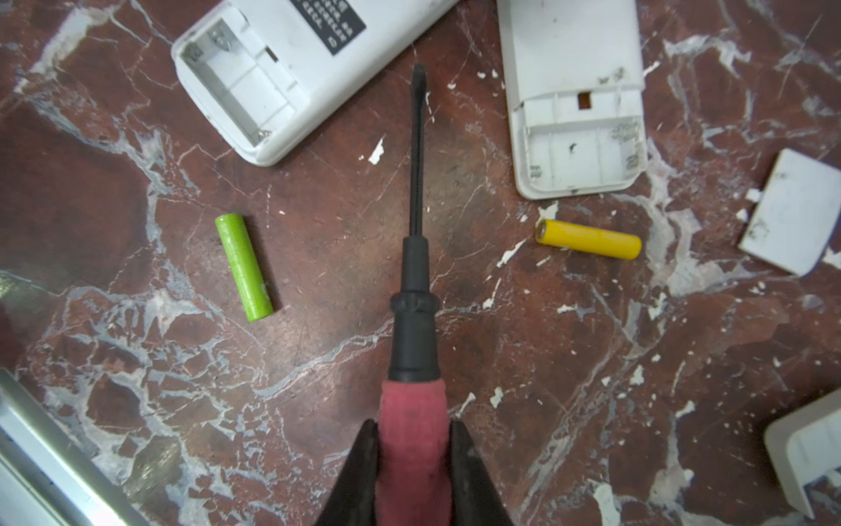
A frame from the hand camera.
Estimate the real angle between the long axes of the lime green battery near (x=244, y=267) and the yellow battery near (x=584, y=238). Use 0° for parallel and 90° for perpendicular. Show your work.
Ends: upper (x=227, y=214); lower (x=260, y=318)
Axis, lower to upper (right, down, forward): [-0.32, -0.95, -0.01]
Other ends: right (x=640, y=250); left (x=535, y=229)
Other axis, left to right: [0.98, 0.18, 0.08]
Result: 61°
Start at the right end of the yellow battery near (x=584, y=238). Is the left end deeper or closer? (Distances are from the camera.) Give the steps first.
Ends: left (x=535, y=229); right (x=640, y=250)
Axis, right to left (right, down, forward): [-0.98, -0.18, -0.08]
Result: closer
